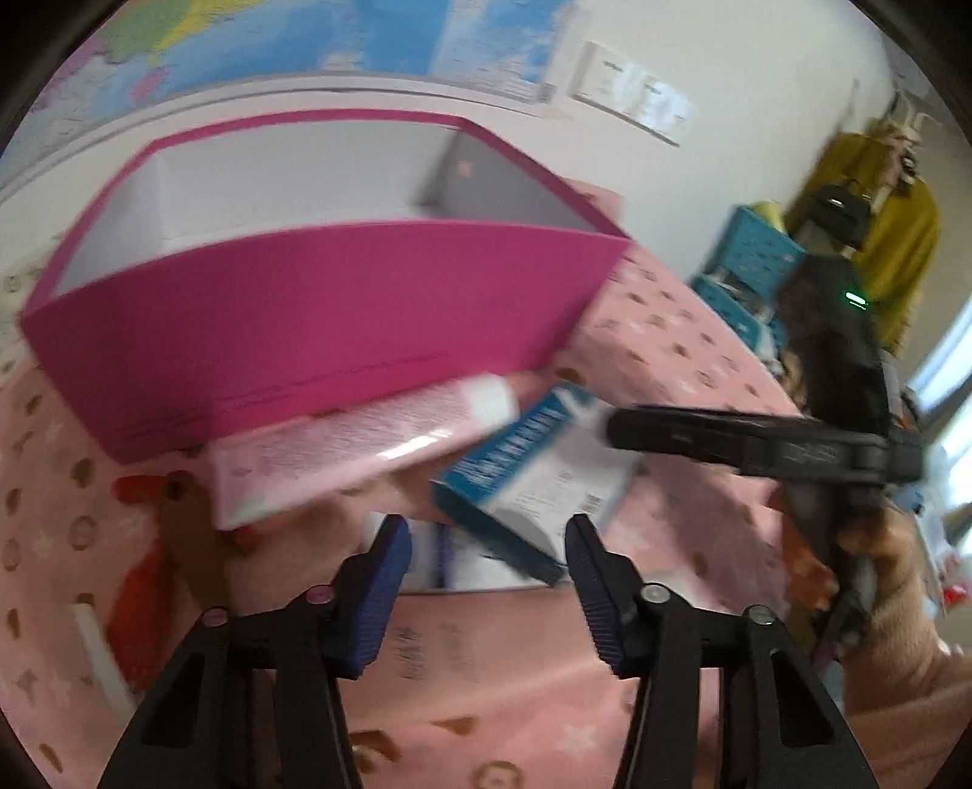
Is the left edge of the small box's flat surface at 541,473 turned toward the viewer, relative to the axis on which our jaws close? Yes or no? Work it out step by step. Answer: Normal (right, down, forward): [0.21, -0.74, -0.63]
Line between the fingertips: [1.00, 0.01, 0.01]
Result: Yes.
